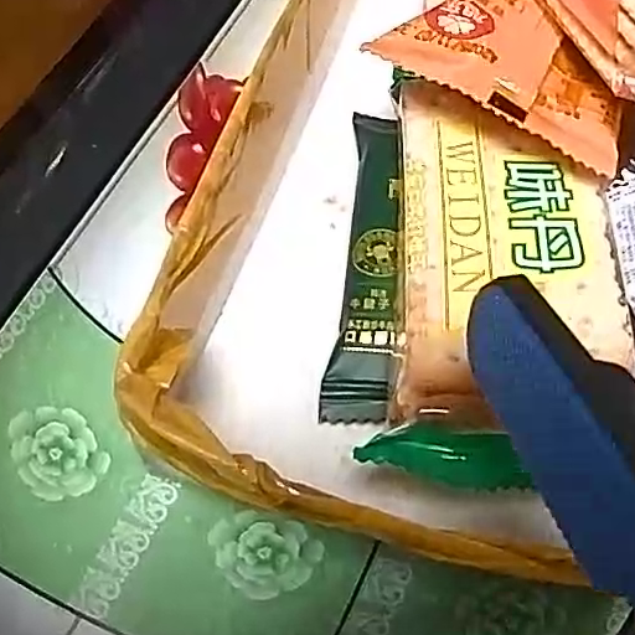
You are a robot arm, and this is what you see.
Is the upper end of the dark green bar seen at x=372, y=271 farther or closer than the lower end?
Farther.
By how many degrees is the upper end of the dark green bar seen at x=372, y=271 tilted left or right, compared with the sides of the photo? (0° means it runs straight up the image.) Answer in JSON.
{"direction": "right", "degrees": 5}
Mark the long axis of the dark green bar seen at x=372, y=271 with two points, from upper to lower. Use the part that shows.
x=381, y=115 and x=357, y=425
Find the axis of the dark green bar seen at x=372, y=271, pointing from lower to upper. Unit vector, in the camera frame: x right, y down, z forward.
[0.10, -0.85, 0.52]
